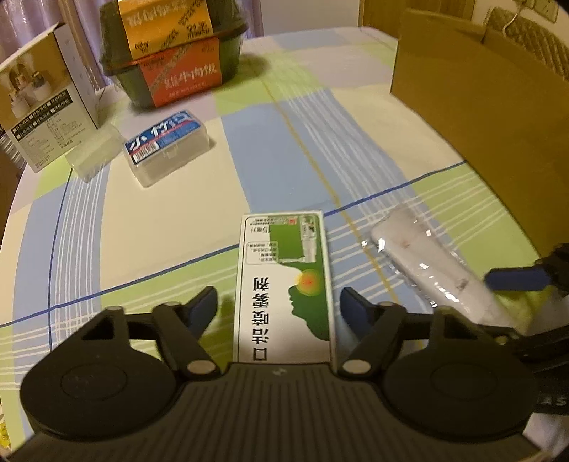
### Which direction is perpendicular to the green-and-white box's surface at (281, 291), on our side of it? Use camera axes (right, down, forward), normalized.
[-0.05, -0.54, -0.84]

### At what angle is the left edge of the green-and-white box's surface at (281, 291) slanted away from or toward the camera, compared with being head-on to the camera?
3 deg away

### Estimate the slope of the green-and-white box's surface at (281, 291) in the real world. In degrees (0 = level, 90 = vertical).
2 deg

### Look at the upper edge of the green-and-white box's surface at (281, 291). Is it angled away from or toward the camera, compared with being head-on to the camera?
away

